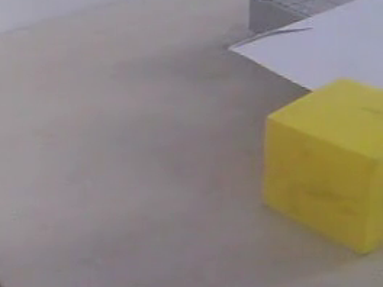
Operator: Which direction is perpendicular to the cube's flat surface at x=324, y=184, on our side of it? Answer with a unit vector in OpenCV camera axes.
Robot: [-0.68, 0.38, -0.62]
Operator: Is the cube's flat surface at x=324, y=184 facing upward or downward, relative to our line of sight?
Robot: Down
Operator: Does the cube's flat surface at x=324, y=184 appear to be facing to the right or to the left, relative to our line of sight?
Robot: Left
